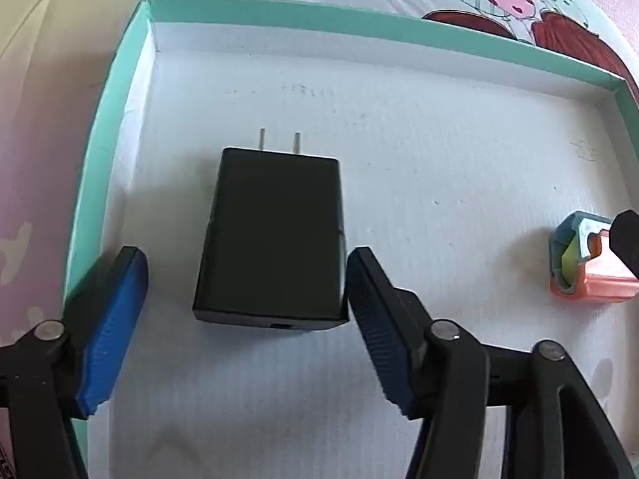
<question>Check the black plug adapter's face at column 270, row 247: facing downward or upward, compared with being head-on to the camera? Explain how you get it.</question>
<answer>Normal (right, down, forward): (0.22, -0.33, -0.92)
Result: Upward.</answer>
